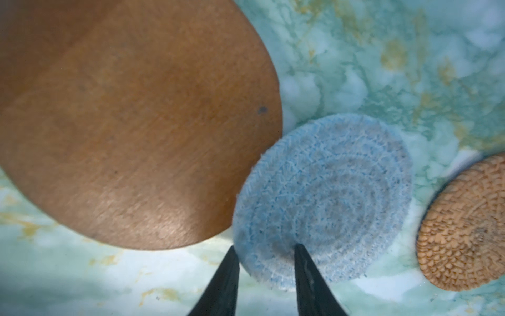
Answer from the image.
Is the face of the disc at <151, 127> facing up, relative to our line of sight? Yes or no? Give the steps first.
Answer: Normal (right, down, forward): (0.10, 0.27, -0.96)
Result: No.
